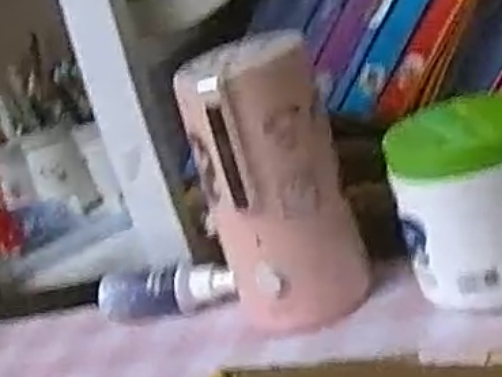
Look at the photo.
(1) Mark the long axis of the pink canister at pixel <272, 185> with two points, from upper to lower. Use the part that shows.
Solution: <235, 42> and <316, 327>
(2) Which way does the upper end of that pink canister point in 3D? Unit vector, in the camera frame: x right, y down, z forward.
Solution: (-0.29, -0.91, -0.29)
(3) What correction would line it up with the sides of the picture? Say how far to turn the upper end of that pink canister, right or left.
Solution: Turn it 16° right.
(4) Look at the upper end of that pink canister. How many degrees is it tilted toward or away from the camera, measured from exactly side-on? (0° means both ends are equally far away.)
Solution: 17° toward the camera.
